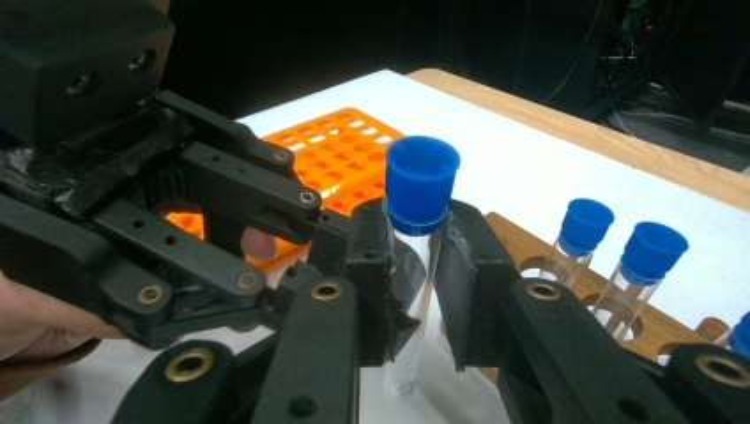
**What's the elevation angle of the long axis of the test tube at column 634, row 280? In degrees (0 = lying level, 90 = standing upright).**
86°

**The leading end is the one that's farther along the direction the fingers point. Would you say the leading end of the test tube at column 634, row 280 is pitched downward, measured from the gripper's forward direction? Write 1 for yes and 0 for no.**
1

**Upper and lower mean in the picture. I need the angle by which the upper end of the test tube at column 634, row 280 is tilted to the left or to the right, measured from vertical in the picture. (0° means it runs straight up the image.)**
32° right

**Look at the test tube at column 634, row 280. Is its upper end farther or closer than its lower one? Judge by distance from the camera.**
closer

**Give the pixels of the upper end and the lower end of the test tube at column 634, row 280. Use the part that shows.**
column 667, row 227 and column 602, row 331

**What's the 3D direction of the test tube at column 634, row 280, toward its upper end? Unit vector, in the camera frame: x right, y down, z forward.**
(-0.01, -0.78, -0.62)

